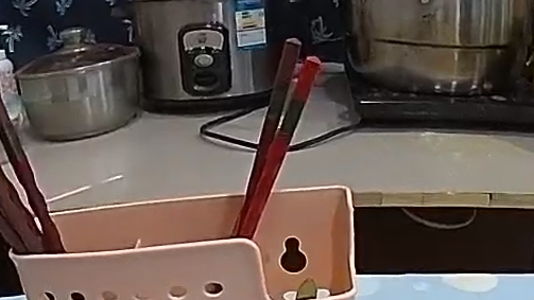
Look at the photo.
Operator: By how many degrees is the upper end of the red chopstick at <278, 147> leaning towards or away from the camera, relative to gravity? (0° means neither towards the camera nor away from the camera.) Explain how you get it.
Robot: Ends: upper <314, 56>; lower <244, 240>
Axis, lower to upper (right, down, forward): x=0.32, y=-0.89, z=-0.33
Up: x=-0.08, y=-0.95, z=-0.31
Result: Towards by 3°
